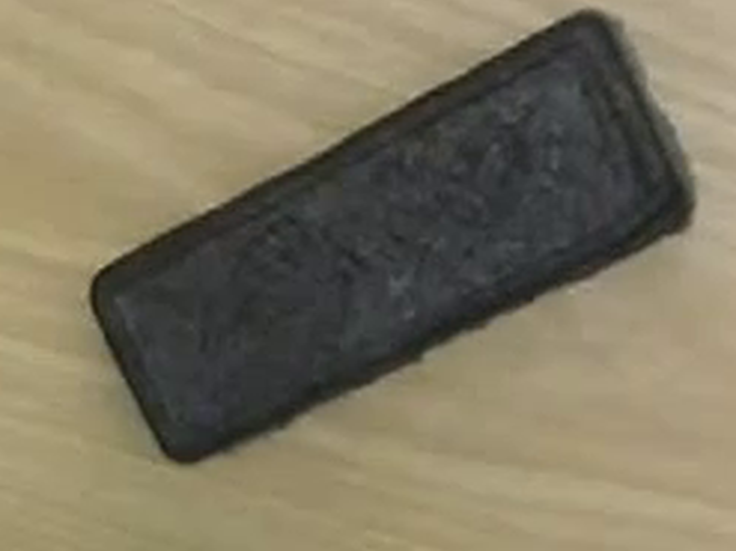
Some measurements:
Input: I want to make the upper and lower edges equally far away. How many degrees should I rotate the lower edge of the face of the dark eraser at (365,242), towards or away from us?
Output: turn it away from us by 2°
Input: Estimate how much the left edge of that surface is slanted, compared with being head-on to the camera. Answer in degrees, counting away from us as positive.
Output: 8
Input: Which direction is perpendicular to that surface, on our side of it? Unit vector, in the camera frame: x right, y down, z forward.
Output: [-0.14, -0.03, -0.99]
